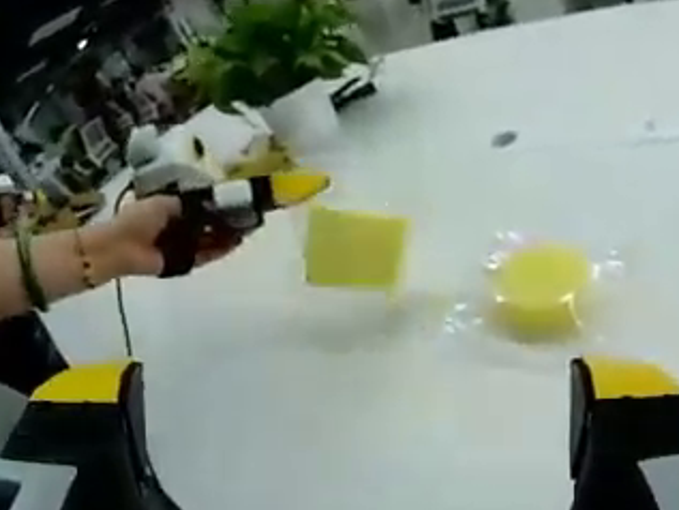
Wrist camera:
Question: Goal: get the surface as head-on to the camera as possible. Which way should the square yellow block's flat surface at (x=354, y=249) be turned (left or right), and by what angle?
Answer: Turn it 3° right

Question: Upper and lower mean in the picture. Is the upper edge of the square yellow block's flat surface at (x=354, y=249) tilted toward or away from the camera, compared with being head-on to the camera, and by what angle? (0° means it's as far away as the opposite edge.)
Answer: 2° toward the camera

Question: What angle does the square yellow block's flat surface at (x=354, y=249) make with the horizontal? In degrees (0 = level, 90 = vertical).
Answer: 57°

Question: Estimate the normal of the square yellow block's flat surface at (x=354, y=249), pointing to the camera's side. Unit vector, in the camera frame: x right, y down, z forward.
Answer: x=-0.09, y=0.05, z=-0.99

